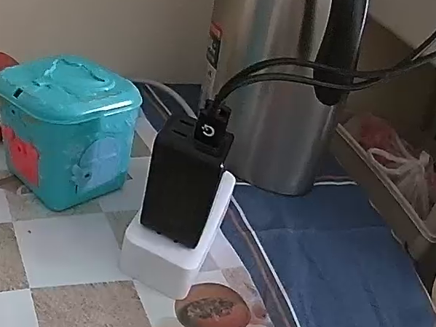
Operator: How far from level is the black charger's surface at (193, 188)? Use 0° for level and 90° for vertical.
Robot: 90°
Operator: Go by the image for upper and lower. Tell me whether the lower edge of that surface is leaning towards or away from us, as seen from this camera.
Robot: away
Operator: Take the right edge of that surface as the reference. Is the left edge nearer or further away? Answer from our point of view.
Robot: further away
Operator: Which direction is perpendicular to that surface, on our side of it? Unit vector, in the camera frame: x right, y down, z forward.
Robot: (-0.20, 0.49, -0.85)
